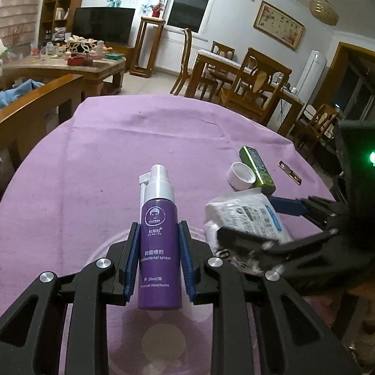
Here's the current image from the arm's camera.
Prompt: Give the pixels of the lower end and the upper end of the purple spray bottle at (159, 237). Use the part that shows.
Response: (161, 310) and (158, 164)

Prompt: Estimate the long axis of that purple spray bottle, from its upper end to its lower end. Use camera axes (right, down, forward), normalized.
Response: [0.11, 0.79, -0.60]

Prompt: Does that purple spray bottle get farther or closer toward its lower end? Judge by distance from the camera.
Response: closer

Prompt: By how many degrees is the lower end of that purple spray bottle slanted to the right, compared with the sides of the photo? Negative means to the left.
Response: 1

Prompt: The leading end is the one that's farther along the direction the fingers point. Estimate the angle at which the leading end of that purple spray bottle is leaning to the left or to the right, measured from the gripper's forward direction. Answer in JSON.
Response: {"direction": "left", "degrees": 1}

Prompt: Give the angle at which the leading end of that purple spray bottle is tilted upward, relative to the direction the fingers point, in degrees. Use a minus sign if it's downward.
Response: 35

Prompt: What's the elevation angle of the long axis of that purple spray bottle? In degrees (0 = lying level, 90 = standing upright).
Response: 3 degrees

